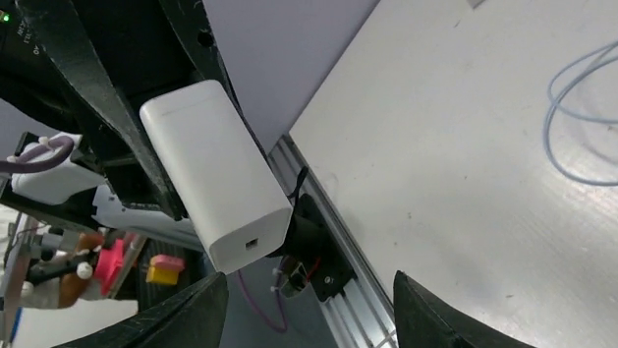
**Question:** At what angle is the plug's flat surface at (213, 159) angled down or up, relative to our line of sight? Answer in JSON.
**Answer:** {"direction": "up", "degrees": 29}

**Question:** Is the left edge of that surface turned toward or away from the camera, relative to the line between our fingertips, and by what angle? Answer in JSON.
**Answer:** {"direction": "toward", "degrees": 14}

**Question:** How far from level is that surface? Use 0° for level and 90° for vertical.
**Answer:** 60 degrees

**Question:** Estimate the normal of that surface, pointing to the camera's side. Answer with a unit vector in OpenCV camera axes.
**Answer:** [0.20, -0.45, -0.87]

